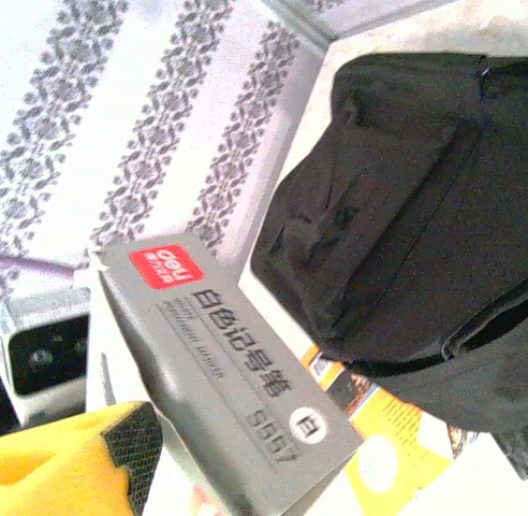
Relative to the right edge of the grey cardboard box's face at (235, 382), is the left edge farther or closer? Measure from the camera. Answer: Closer
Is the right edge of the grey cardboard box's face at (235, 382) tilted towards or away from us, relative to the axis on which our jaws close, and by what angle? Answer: Away from us by 19 deg
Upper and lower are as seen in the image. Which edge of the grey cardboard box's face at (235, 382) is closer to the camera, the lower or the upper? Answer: The lower edge
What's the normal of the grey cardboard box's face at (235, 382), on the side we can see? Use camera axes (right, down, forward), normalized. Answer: [0.20, -0.72, -0.66]
